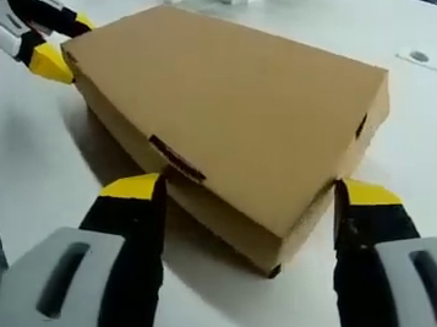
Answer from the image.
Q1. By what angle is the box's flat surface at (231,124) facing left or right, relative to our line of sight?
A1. Left by 4°.

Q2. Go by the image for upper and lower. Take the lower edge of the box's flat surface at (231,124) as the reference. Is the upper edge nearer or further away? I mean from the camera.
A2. Further away.

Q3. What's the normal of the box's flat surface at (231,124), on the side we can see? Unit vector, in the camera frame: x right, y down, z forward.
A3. [-0.08, -0.58, -0.81]

